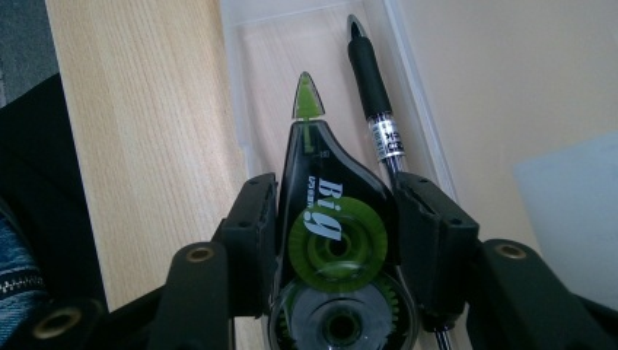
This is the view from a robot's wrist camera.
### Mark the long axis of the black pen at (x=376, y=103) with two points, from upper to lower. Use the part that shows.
(x=349, y=15) and (x=400, y=185)

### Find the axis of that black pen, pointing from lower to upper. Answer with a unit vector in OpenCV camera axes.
x=-0.23, y=-0.95, z=0.21

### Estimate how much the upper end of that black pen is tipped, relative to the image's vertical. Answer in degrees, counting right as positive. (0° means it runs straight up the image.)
-17

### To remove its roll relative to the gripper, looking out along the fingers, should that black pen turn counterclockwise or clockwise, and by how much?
Turn it 15° clockwise

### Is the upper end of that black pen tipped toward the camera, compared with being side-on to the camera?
No

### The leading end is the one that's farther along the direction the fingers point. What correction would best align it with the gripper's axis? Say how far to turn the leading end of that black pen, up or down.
Turn it 59° down

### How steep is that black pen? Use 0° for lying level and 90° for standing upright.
3°

